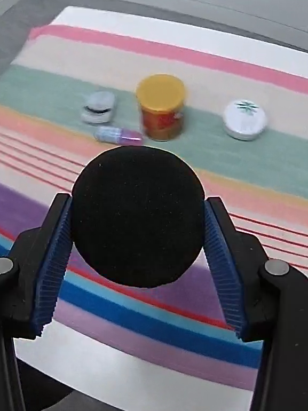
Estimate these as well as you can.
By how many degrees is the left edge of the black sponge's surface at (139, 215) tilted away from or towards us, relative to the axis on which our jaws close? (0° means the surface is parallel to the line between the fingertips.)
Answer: 0°
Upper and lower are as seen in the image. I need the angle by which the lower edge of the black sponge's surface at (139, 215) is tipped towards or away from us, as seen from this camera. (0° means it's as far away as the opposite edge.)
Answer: 5° towards
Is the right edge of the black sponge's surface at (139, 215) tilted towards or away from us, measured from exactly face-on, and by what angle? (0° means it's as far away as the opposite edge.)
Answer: 1° away
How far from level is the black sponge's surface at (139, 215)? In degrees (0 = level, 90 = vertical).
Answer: 17°
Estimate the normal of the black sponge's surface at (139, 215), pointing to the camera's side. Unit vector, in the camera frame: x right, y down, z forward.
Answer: x=0.06, y=-0.11, z=-0.99
